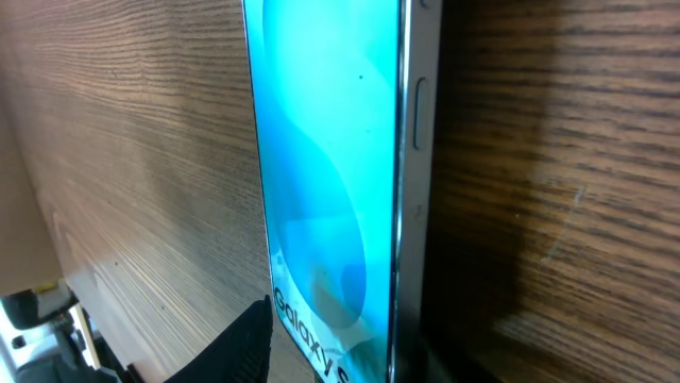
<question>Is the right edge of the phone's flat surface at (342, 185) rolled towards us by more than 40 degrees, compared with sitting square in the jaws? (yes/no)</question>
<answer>yes</answer>
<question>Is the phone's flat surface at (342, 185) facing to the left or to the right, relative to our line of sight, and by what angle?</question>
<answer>50 degrees left</answer>
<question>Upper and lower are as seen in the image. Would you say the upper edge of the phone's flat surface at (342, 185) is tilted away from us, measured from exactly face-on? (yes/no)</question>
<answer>no</answer>
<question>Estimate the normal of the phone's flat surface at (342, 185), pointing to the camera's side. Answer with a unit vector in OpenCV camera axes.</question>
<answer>(-0.75, 0.22, -0.62)</answer>
